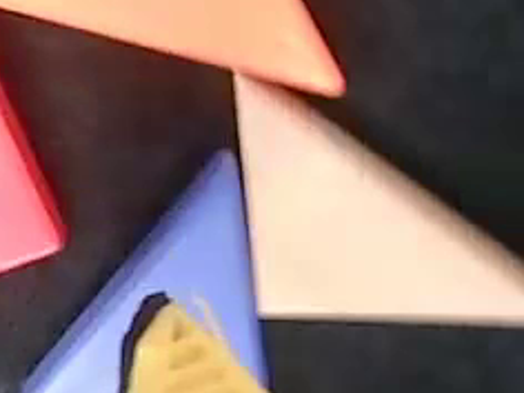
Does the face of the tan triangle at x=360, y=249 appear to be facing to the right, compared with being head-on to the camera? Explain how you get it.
Normal (right, down, forward): x=0.10, y=0.34, z=-0.93
Result: yep
